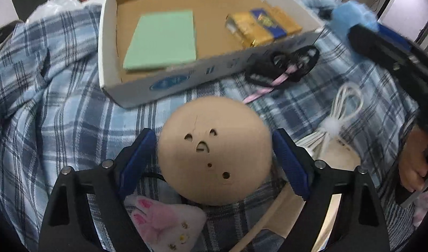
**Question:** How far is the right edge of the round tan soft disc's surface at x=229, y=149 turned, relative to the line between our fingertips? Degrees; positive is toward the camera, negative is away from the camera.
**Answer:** 0

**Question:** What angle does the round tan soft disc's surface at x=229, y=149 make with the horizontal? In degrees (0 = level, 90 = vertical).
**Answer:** 6°

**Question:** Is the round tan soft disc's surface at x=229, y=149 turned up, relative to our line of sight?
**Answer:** yes

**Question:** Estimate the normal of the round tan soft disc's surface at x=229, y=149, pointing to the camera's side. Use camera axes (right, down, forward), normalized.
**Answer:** x=0.02, y=-0.32, z=-0.95

